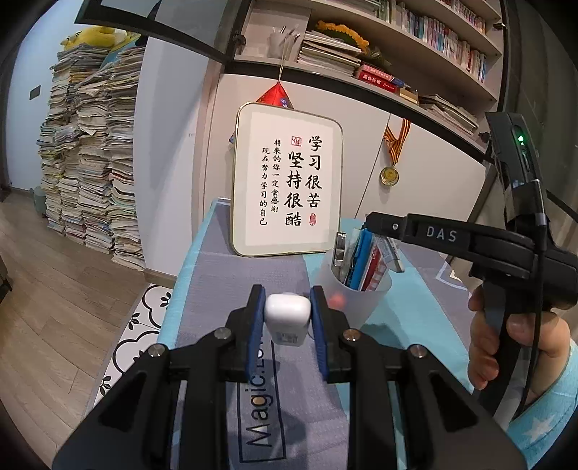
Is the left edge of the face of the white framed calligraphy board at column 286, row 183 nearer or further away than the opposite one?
nearer
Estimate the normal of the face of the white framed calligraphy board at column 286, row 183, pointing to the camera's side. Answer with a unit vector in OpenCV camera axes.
x=0.41, y=0.15, z=-0.90
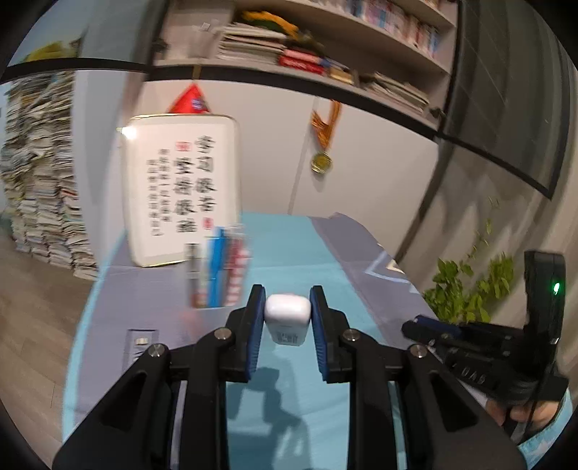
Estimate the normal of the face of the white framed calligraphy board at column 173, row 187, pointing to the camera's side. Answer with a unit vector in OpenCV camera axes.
x=0.53, y=0.14, z=-0.83
